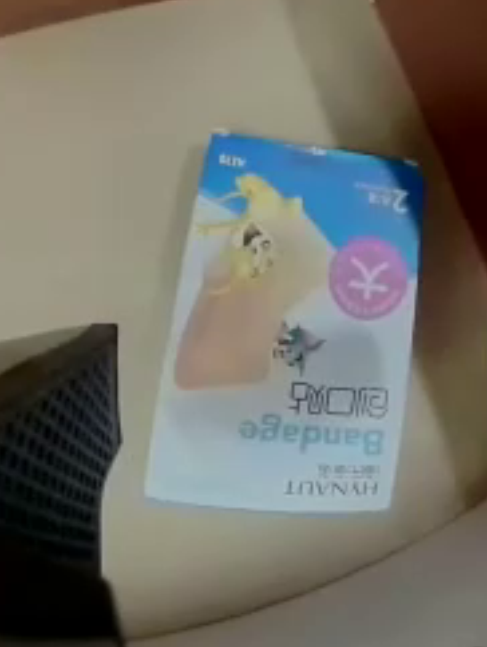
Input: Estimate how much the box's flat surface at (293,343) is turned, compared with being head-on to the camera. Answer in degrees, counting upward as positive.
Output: -10
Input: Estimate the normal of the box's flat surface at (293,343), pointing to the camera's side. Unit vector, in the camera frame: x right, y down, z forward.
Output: x=0.04, y=0.12, z=-0.99
